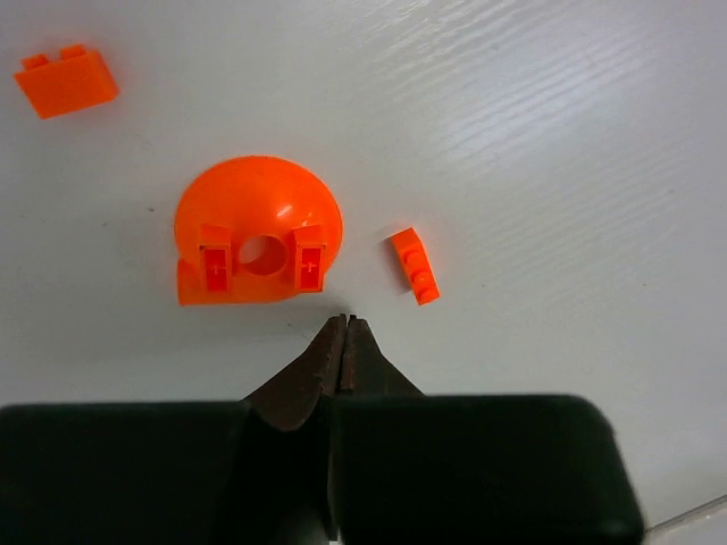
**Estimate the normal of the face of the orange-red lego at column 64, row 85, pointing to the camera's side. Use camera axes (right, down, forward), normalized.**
(0.23, 0.51, -0.83)

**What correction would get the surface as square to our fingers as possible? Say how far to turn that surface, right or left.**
Turn it left by 14 degrees

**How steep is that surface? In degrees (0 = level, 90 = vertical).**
3 degrees

